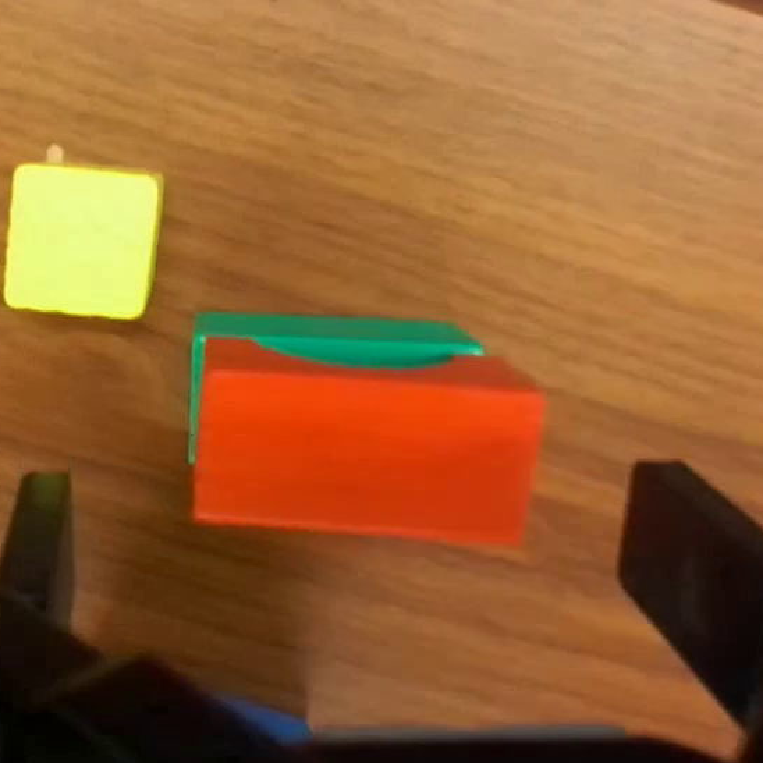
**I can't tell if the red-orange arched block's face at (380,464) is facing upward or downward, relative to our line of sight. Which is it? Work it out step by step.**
Normal (right, down, forward): (0.09, 0.19, -0.98)
Result: Downward

